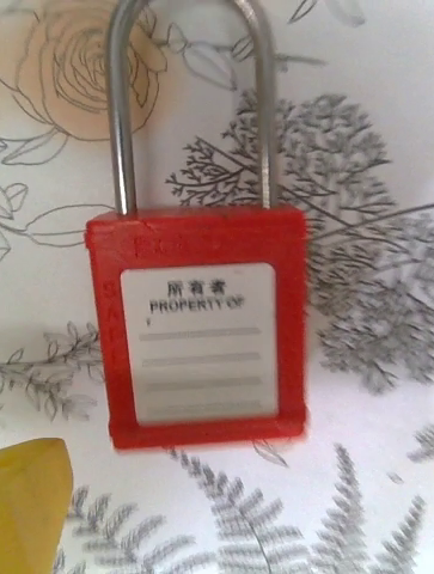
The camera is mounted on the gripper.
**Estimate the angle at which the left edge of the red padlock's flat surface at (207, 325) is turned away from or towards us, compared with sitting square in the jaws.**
Towards by 5 deg

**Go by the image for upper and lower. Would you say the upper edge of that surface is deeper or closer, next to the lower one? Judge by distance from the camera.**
Closer

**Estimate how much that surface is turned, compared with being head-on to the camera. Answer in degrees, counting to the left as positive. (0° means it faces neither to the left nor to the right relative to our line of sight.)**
0

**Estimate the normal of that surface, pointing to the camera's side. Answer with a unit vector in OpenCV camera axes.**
[0.01, 0.25, -0.97]

